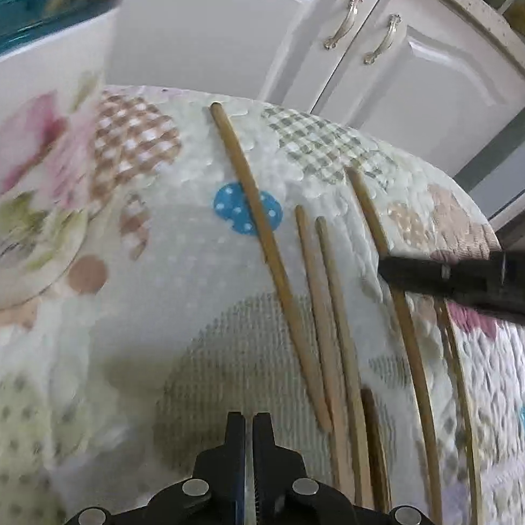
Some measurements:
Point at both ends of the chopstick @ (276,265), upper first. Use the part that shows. (215,102) and (327,433)
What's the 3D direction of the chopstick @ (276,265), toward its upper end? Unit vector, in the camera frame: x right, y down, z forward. [-0.27, -0.85, 0.45]
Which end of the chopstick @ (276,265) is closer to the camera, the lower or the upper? lower
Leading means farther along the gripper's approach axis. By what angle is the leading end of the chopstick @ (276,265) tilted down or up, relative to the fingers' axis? up by 60°
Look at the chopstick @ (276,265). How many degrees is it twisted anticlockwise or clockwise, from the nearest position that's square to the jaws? anticlockwise by 17°
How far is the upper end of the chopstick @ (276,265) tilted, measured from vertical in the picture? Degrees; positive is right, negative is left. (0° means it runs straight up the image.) -19
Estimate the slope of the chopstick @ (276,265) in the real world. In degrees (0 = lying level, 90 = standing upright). 1°
